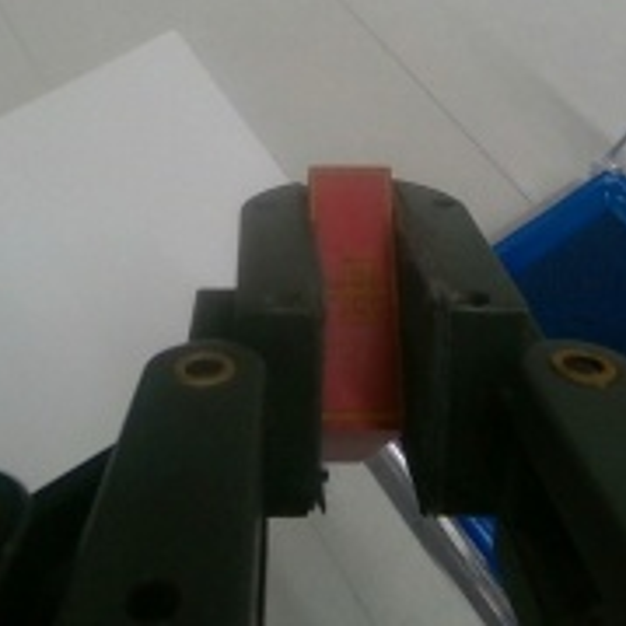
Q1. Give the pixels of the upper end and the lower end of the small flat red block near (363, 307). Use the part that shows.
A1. (357, 164) and (370, 456)

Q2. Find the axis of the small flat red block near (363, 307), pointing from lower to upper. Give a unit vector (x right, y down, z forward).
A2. x=-0.01, y=-0.95, z=0.31

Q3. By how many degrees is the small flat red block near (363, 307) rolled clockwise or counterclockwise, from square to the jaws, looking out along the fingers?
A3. 0°.

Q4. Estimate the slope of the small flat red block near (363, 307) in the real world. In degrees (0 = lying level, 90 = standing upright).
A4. 3°.

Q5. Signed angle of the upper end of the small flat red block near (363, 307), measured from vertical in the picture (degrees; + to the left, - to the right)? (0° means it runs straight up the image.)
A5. 3

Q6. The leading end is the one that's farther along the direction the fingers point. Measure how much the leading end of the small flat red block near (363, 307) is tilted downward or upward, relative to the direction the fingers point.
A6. Up by 47°.

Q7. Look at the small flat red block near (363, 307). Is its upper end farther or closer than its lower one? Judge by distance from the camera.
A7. Farther.

